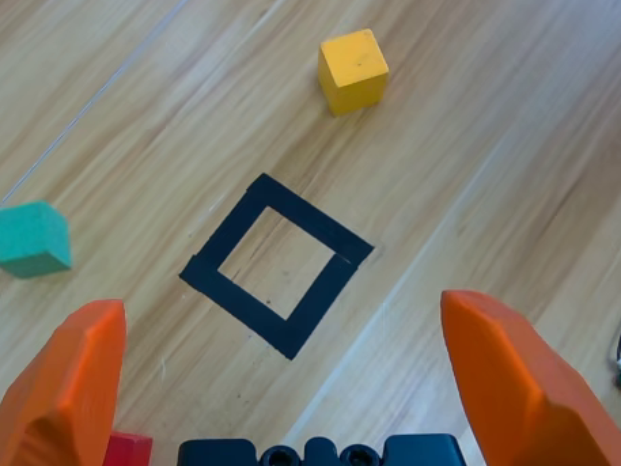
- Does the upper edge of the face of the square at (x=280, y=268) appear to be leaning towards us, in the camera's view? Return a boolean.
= False
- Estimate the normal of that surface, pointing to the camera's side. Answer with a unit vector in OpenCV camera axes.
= [0.02, -0.35, -0.94]
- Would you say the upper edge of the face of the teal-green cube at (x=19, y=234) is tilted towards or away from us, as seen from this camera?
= Away
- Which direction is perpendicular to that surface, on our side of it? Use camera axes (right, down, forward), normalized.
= [0.02, -0.34, -0.94]
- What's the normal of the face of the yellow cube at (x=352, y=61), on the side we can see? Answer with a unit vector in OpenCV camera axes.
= [0.00, -0.34, -0.94]
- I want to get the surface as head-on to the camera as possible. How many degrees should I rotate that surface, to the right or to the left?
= Turn it left by 4 degrees
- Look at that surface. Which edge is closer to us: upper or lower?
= Lower
